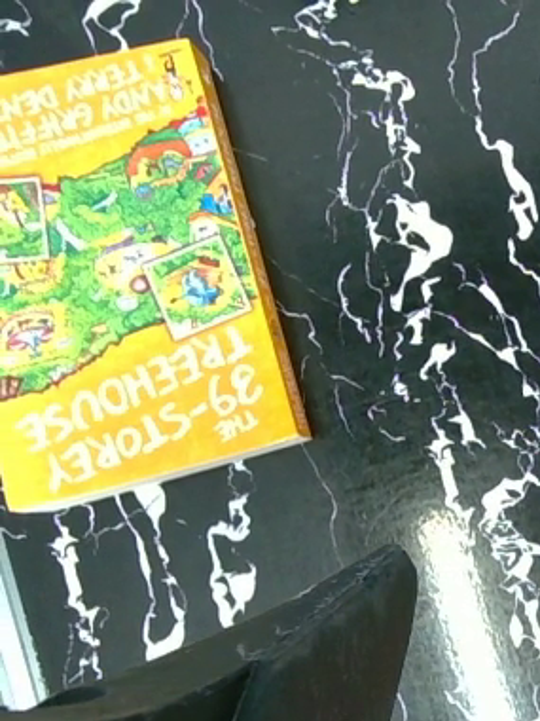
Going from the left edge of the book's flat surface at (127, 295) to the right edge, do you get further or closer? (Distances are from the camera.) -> Closer
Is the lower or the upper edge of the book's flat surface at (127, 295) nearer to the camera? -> Lower
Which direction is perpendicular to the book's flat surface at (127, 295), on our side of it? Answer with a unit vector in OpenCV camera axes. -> (-0.34, -0.15, -0.93)
